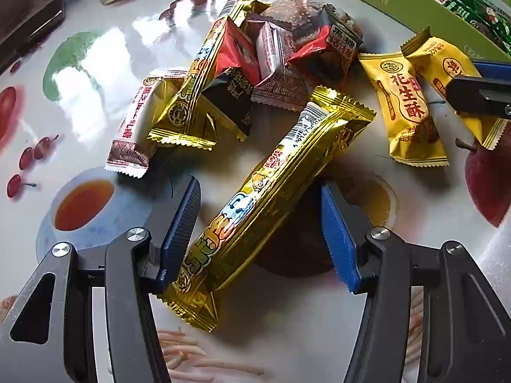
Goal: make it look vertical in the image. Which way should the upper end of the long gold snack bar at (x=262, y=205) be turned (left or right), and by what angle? Turn it 39° left.
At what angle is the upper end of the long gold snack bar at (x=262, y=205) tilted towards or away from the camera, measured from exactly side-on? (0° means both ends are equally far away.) 0°.
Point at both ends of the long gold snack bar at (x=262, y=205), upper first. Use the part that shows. (x=346, y=93) and (x=170, y=308)
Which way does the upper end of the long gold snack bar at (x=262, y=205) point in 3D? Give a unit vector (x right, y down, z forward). [0.63, -0.78, 0.02]
